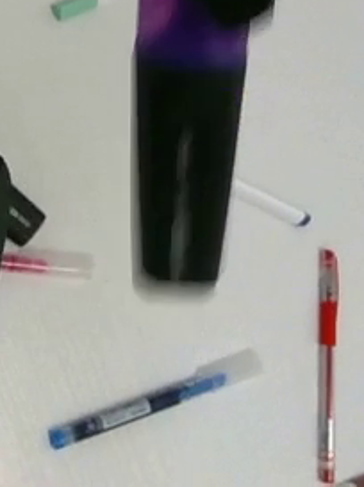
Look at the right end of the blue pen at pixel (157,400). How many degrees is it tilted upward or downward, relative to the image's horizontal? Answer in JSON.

{"direction": "up", "degrees": 21}

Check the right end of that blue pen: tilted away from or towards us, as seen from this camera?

Away

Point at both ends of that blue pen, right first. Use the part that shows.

(258,360) and (50,442)

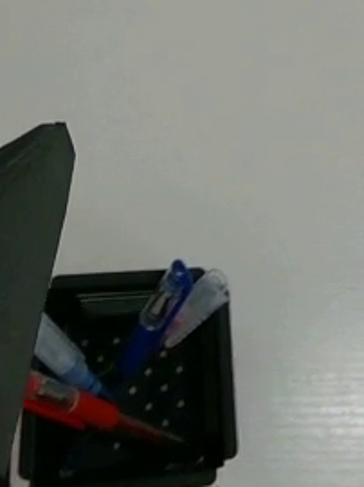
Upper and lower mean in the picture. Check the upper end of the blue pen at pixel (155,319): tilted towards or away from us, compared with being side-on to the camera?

Towards

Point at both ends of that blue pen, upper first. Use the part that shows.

(186,264) and (122,376)

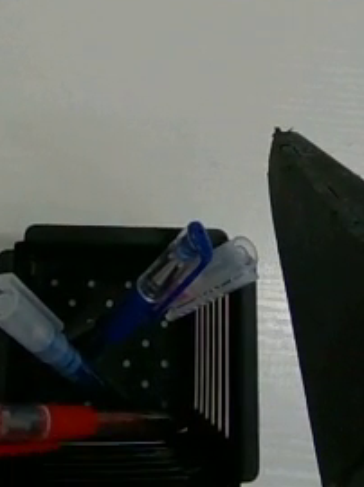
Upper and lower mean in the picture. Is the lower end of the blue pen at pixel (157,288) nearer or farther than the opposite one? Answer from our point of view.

Farther

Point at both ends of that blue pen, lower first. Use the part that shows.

(102,346) and (210,233)

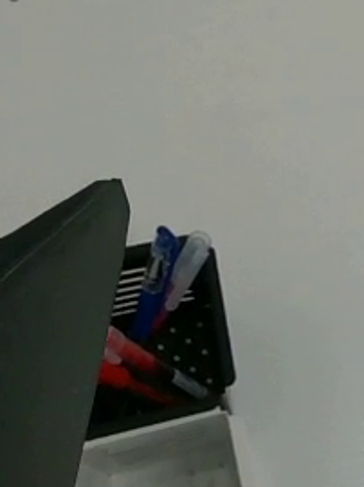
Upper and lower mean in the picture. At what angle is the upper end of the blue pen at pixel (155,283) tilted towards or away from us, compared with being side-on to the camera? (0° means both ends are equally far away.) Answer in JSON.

{"direction": "towards", "degrees": 37}

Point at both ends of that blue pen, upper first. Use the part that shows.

(171,228) and (139,340)

